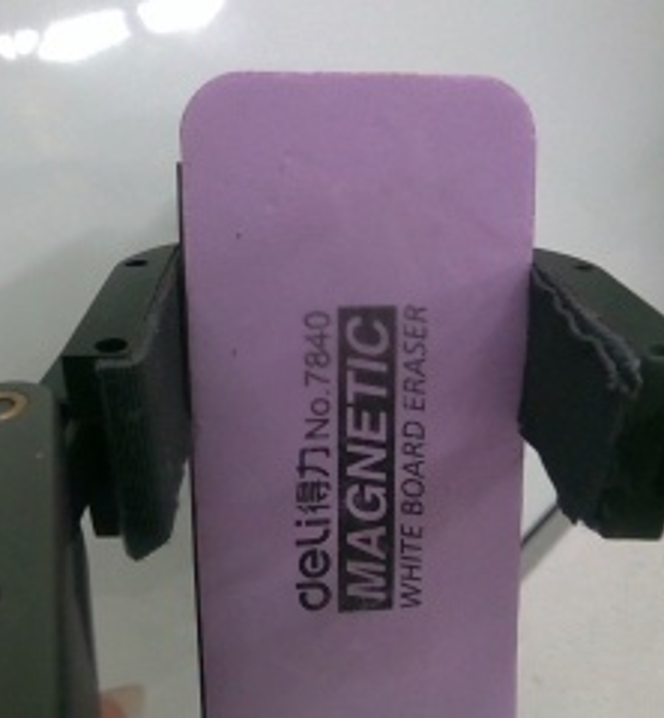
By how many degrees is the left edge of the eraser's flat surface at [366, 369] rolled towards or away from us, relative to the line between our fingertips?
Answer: 4° towards us
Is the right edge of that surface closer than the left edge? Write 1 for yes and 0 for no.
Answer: 0
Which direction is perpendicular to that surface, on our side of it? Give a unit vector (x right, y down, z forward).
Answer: (0.10, 0.08, -0.99)
